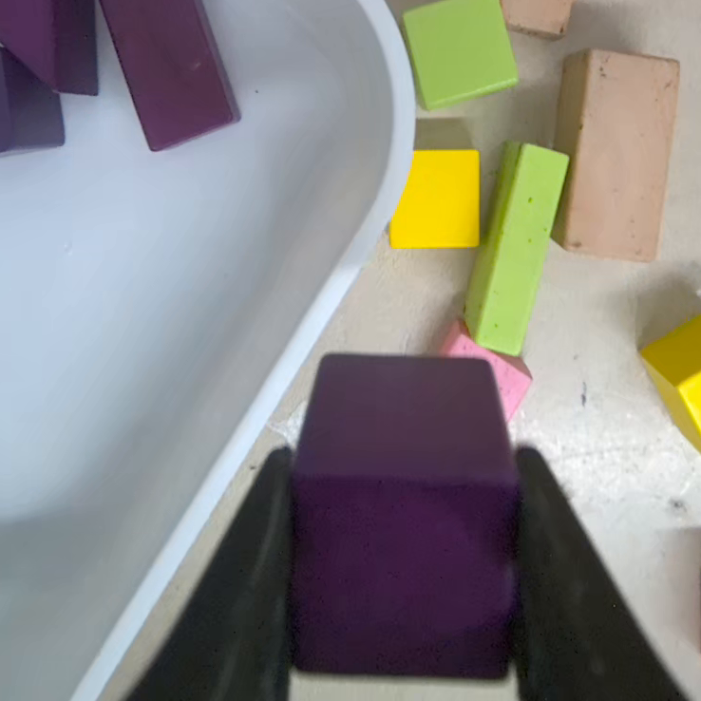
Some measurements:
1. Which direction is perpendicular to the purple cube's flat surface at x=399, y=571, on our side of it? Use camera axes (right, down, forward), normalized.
[-0.13, 0.31, -0.94]
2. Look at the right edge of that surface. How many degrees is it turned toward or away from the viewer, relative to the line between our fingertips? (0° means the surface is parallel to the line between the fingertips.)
2 degrees toward the viewer
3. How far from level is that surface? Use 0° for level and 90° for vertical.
4 degrees
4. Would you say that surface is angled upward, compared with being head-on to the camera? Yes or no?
no
